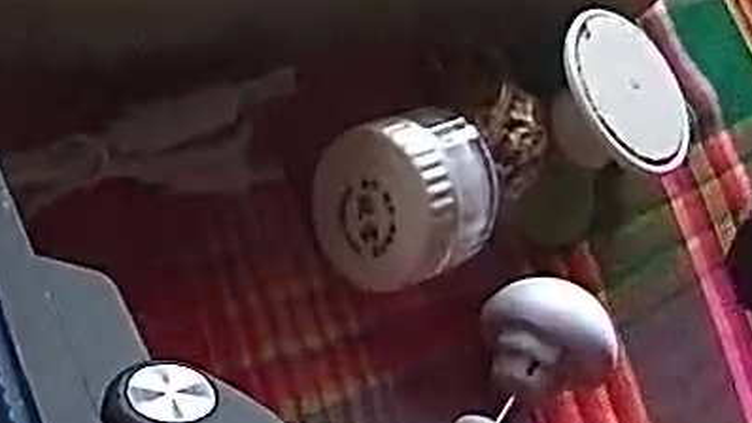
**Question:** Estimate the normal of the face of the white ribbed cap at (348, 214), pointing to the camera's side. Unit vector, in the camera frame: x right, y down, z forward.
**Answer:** x=-0.63, y=0.21, z=-0.75

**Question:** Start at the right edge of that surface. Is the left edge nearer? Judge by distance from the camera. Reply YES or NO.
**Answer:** NO

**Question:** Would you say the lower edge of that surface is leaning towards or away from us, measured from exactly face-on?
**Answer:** away from us

